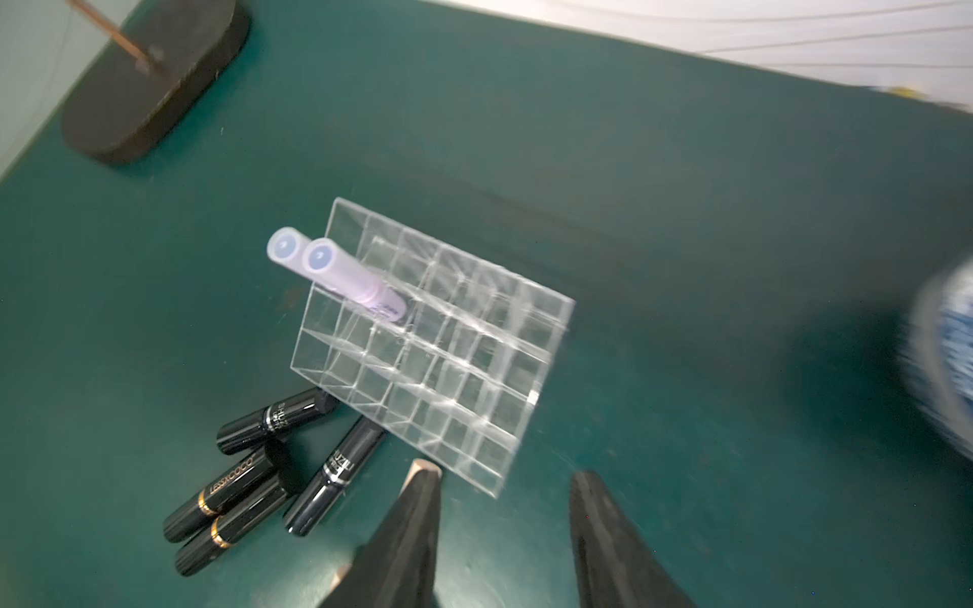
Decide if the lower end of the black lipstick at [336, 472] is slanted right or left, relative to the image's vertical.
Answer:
left
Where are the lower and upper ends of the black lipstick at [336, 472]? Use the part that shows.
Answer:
[291, 533] and [374, 421]
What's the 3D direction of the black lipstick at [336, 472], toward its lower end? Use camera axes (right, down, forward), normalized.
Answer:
[-0.61, 0.78, -0.10]
